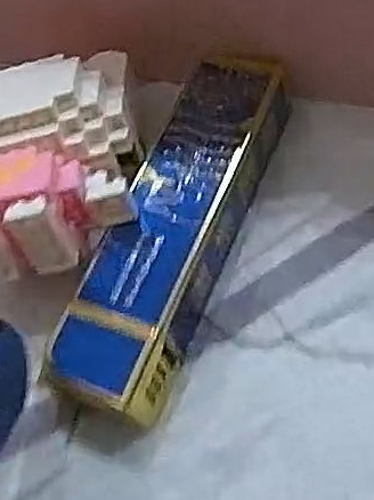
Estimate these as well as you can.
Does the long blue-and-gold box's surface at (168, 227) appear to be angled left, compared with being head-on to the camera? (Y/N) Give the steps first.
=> Normal (right, down, forward): [-0.22, -0.47, -0.86]
Result: Y
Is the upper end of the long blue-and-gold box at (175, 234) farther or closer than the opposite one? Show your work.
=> Ends: upper (255, 54); lower (99, 413)
Axis, lower to upper (right, down, forward): [0.36, -0.86, 0.36]
Result: Farther.
